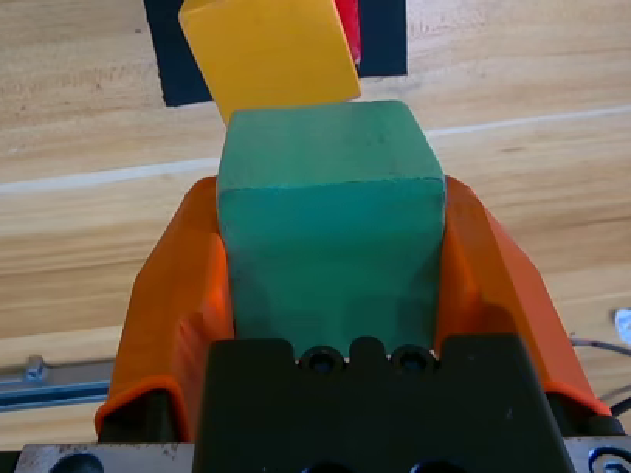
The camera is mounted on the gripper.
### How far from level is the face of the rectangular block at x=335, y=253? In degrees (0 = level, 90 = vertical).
7 degrees

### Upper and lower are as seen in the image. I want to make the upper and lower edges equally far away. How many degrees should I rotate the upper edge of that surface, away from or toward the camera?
turn it away from the camera by 32 degrees

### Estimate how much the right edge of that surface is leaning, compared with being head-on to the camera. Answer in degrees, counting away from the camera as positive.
4

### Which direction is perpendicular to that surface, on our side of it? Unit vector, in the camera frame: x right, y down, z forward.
x=0.04, y=0.50, z=-0.86

